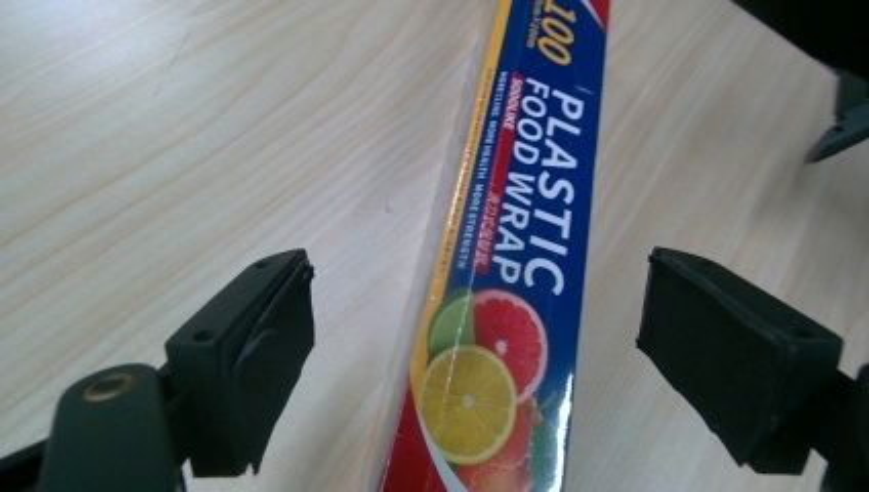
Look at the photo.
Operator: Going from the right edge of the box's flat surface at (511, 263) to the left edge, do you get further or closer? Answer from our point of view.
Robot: closer
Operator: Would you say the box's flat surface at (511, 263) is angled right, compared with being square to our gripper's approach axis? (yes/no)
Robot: yes
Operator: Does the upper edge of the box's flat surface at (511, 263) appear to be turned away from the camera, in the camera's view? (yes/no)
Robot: yes
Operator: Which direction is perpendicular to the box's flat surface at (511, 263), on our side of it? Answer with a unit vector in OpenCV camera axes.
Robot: (0.23, -0.34, -0.91)
